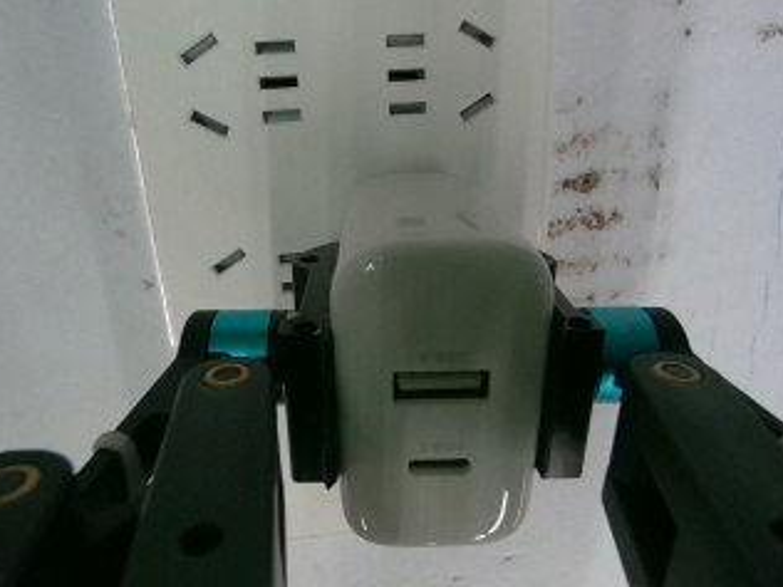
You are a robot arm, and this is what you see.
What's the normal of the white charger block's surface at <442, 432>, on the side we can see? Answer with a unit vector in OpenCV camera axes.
x=0.10, y=0.35, z=-0.93
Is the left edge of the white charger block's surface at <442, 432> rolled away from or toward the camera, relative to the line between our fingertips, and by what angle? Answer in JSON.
{"direction": "toward", "degrees": 3}
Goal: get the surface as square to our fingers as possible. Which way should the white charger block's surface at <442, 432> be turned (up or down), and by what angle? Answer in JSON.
{"turn": "up", "degrees": 2}
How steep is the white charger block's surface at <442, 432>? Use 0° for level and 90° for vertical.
2°
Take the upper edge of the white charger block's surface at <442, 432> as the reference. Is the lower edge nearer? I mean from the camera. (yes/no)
no
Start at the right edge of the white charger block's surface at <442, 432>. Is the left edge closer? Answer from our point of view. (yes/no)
yes
